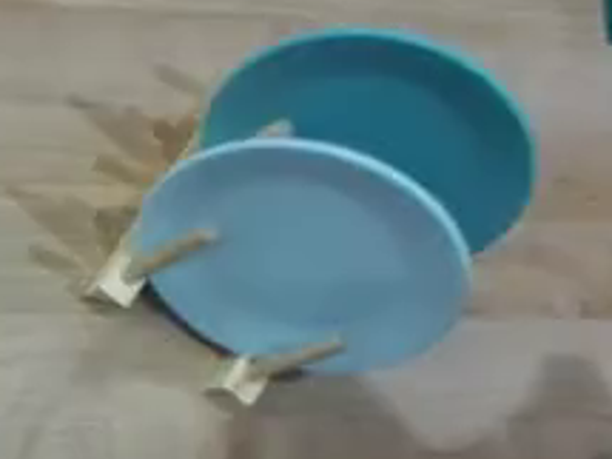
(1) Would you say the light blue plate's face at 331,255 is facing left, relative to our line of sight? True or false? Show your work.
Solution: Normal (right, down, forward): [-0.31, 0.66, -0.69]
Result: true
